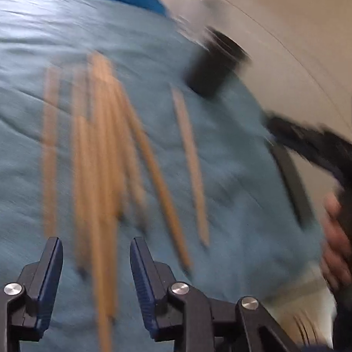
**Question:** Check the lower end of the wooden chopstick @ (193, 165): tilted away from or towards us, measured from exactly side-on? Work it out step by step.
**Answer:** Ends: lower (204, 246); upper (174, 86)
Axis, upper to lower (right, down, forward): [0.10, 0.80, -0.59]
Result: towards us

